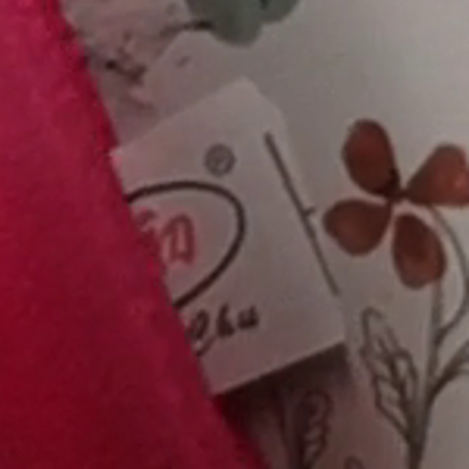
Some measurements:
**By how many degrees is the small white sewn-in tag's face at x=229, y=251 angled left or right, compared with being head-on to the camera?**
Left by 25°.

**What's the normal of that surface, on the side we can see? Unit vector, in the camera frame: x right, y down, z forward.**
[-0.42, 0.10, -0.90]

